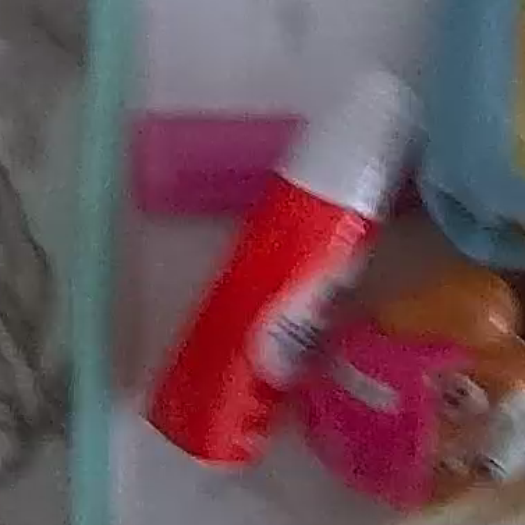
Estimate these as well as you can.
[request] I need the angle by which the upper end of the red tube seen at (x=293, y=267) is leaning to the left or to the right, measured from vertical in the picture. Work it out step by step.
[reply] Ends: upper (x=386, y=72); lower (x=192, y=456)
Result: right by 27°
